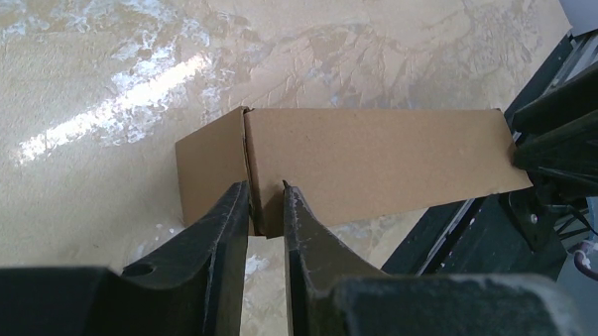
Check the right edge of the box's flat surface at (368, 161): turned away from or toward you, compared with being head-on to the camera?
Away

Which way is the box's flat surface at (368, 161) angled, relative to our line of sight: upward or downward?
Up

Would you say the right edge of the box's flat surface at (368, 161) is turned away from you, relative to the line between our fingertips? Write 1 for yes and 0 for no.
1

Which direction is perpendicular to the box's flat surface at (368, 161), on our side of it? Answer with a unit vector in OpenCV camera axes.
(0.51, -0.17, -0.84)

